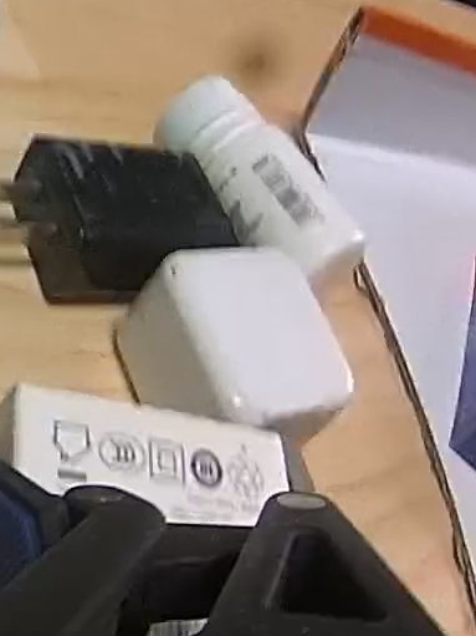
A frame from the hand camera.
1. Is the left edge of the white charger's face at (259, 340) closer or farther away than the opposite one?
Closer.
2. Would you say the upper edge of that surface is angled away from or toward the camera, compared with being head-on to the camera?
Away.
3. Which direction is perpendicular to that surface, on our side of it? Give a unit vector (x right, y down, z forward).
x=0.55, y=-0.56, z=-0.63
